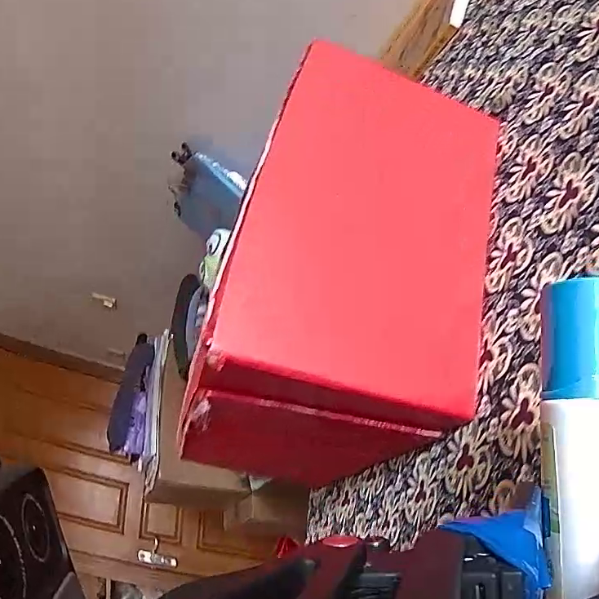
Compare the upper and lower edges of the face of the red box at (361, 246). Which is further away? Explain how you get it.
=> Normal (right, down, forward): x=0.28, y=-0.37, z=-0.88
Result: Upper.
